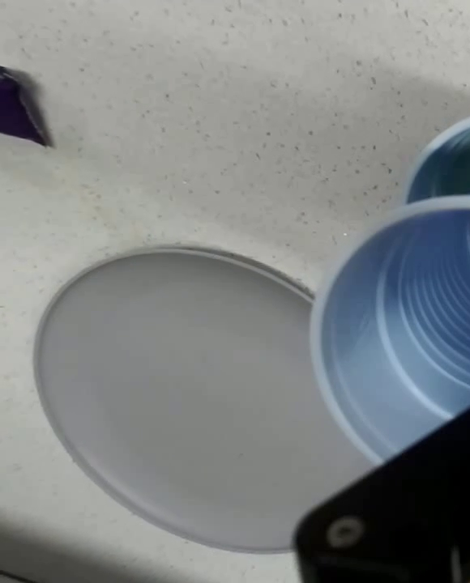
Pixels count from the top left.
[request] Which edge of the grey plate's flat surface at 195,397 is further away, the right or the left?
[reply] Left.
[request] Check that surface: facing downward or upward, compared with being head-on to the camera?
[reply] Down.
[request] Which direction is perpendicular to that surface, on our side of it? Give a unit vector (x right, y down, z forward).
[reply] (-0.49, 0.39, -0.78)
